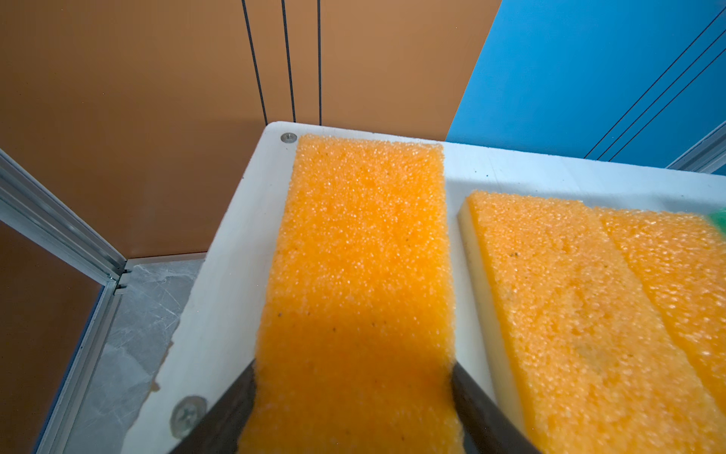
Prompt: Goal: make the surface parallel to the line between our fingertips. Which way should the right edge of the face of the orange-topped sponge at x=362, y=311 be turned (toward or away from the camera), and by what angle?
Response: 0°.

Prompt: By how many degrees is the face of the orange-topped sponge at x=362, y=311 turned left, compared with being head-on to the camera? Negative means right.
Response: -2

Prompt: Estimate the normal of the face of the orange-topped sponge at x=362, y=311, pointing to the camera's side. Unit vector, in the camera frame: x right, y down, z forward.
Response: x=0.04, y=-0.41, z=-0.91

